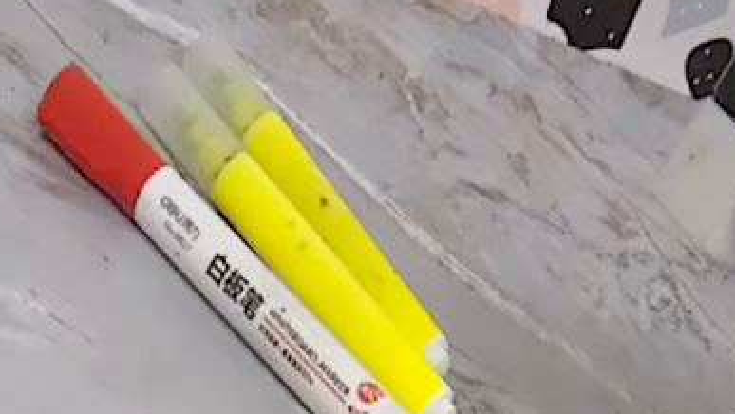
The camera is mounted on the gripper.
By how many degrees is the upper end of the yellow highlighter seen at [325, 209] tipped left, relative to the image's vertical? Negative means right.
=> 39
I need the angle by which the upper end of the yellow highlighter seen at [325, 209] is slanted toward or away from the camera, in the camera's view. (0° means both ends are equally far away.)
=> Away from the camera by 35 degrees
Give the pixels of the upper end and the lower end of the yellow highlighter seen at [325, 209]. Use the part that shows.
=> [189, 40] and [449, 364]
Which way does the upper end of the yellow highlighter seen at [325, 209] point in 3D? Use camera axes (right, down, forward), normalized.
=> (-0.60, -0.58, 0.55)
